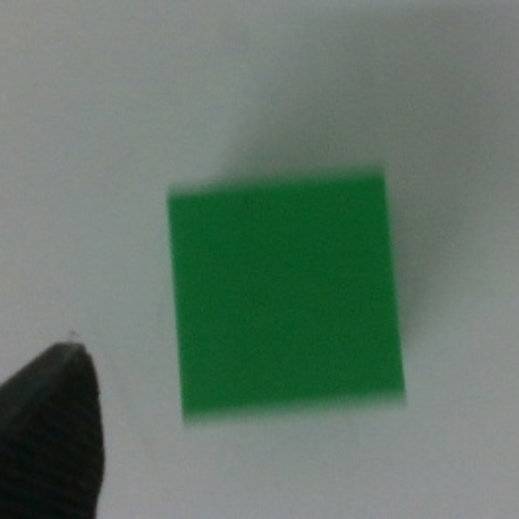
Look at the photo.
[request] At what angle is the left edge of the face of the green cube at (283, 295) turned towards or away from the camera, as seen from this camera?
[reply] away by 1°
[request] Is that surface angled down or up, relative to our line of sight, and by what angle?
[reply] up by 1°
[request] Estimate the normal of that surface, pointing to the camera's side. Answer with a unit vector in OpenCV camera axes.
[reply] (-0.04, -0.05, -1.00)
